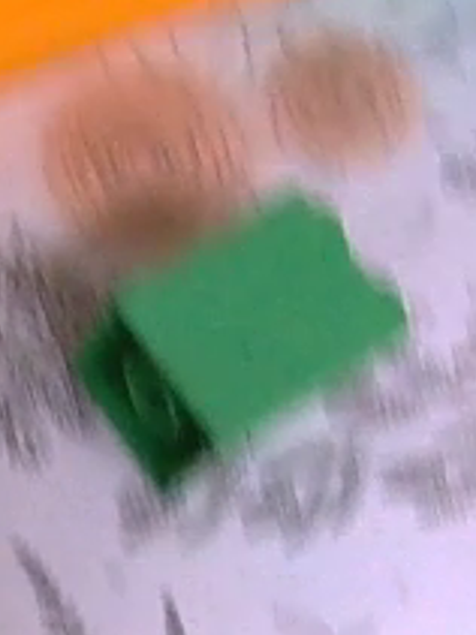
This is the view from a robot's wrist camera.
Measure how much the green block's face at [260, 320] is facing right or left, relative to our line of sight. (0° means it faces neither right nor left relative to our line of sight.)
Right by 22 deg.
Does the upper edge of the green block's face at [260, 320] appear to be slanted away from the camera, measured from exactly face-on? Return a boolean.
True
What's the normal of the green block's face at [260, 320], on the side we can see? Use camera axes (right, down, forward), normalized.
(0.32, -0.42, -0.85)
